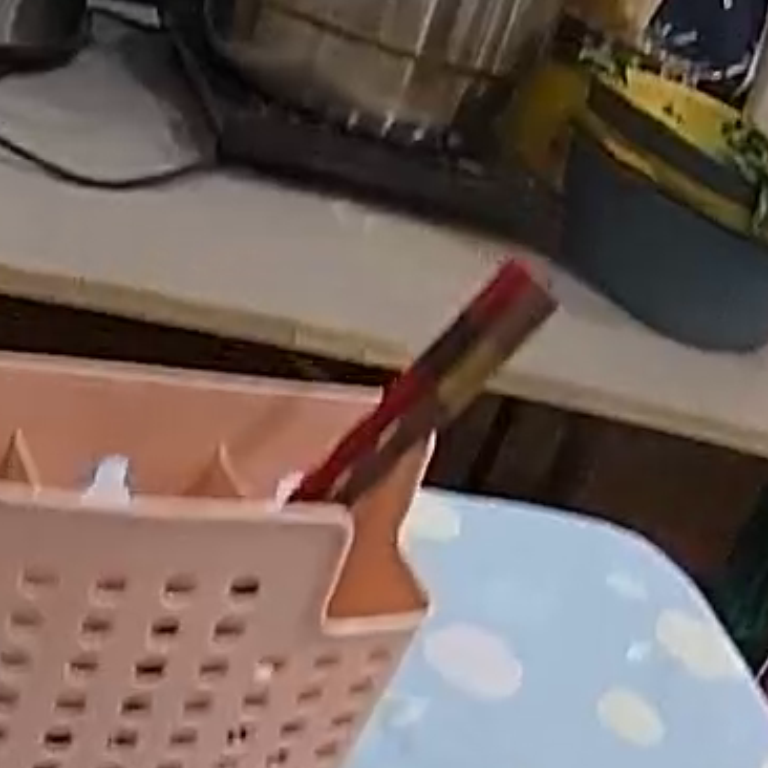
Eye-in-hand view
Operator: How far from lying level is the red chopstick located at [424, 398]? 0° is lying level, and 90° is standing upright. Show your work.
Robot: Ends: left [304, 513]; right [541, 280]
Axis, right to left (right, down, forward): [-0.71, 0.68, 0.19]
Up: [0.34, -0.84, -0.41]
Result: 64 deg
